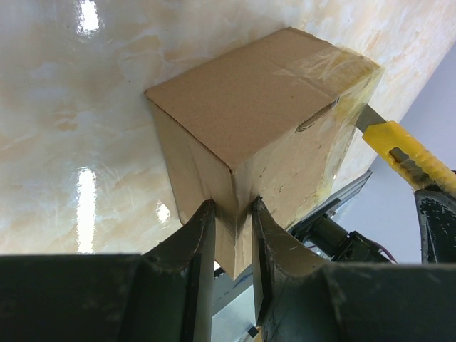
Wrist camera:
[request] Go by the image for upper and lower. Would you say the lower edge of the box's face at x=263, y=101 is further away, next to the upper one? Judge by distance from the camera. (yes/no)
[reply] No.
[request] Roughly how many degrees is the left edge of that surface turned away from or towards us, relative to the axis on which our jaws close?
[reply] 4 degrees towards.
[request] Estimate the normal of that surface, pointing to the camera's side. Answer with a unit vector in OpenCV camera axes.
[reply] x=0.05, y=-0.58, z=-0.81
